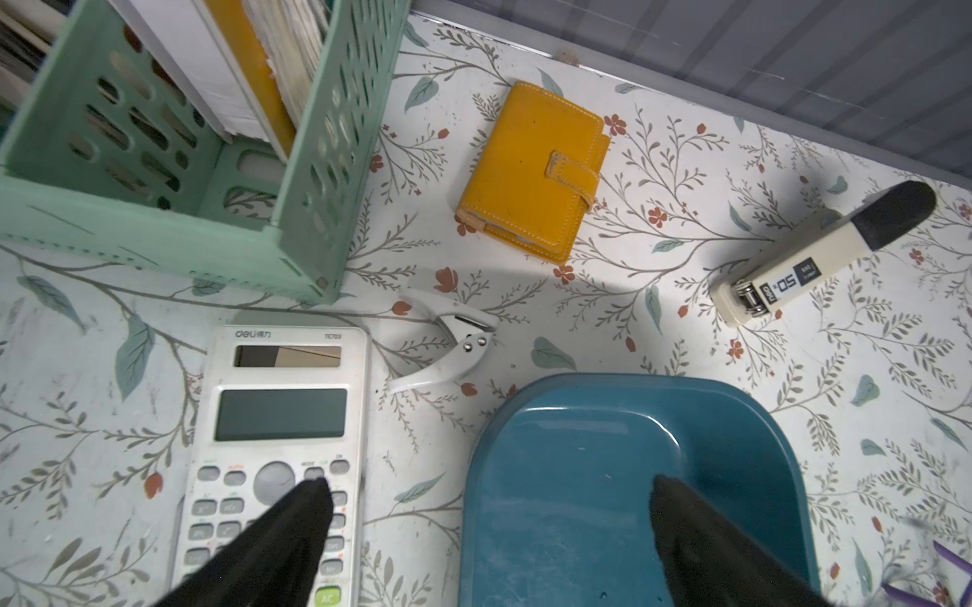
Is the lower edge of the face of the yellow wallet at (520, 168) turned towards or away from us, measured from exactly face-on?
Towards.

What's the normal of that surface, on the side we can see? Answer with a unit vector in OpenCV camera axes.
(0.15, -0.22, -0.96)

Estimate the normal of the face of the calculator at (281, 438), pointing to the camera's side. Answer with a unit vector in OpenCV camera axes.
(0.19, -0.23, -0.96)

